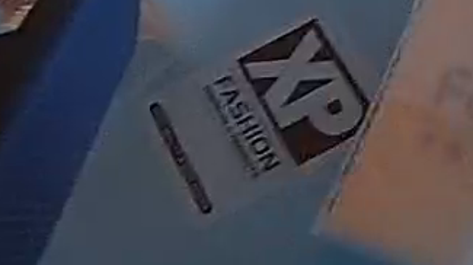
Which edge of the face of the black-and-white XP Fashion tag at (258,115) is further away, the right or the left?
The left edge
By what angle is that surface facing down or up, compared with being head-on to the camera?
Up by 19 degrees
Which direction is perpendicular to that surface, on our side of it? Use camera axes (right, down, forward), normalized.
[-0.26, -0.30, -0.92]
